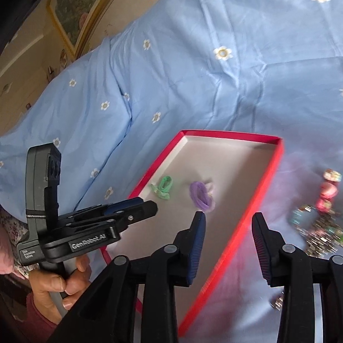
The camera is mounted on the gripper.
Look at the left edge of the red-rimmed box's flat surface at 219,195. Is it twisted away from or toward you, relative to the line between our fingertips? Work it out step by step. Normal (right, down, forward): (-0.59, -0.59, -0.55)
Line between the fingertips: (0.95, 0.00, -0.31)
Result: Away from me.
